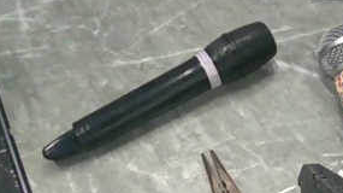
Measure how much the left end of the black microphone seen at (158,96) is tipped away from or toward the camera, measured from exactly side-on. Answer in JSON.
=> {"direction": "none", "degrees": 0}
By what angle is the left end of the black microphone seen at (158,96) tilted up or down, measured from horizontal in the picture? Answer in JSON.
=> {"direction": "down", "degrees": 28}
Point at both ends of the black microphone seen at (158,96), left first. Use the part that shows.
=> (43,156) and (272,36)
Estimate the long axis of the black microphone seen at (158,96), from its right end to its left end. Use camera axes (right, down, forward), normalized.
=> x=-0.89, y=0.46, z=-0.03
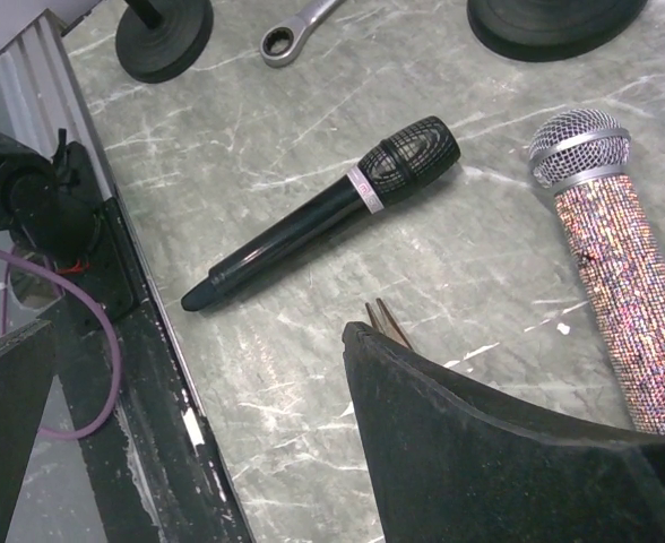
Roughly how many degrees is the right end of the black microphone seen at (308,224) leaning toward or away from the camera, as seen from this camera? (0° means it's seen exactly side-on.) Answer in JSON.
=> {"direction": "toward", "degrees": 9}
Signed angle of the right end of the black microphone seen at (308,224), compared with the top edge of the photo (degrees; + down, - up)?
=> -31
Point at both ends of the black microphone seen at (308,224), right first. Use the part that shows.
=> (453,136) and (179,302)
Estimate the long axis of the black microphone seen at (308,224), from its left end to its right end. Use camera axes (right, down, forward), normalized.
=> x=0.86, y=-0.49, z=-0.15
